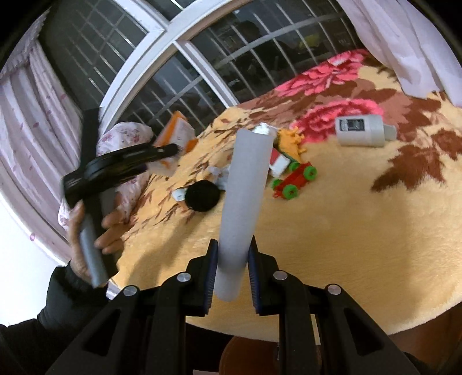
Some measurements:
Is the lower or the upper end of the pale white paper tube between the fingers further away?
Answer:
The lower end
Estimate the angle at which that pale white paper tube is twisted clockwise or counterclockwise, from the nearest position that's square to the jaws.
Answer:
9 deg clockwise
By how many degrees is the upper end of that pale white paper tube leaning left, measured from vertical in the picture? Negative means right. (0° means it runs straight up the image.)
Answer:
-11
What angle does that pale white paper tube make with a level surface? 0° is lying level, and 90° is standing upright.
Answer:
44 deg
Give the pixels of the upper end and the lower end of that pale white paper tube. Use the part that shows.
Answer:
[256, 131] and [224, 300]
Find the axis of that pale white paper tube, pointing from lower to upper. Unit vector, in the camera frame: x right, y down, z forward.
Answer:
x=0.15, y=-0.95, z=-0.27
